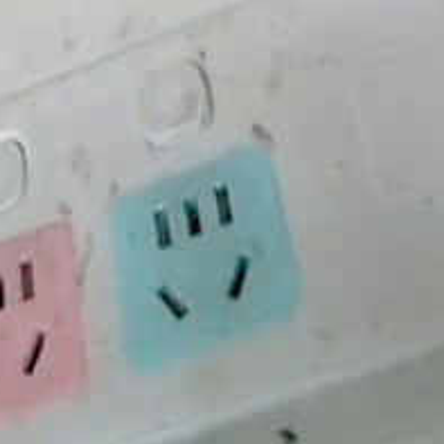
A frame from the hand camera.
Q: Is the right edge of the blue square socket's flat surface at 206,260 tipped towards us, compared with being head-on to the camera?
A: Yes.
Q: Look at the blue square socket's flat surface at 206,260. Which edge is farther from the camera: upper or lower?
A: Upper.
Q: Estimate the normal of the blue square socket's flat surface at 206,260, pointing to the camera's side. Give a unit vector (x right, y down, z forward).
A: x=-0.37, y=-0.45, z=-0.81
